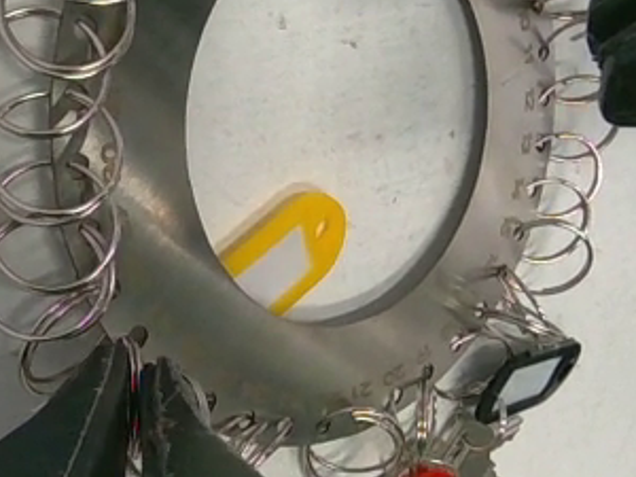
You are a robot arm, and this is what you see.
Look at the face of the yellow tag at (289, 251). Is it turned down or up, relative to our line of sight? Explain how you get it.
Normal (right, down, forward): (0.65, 0.23, -0.73)
Result: down
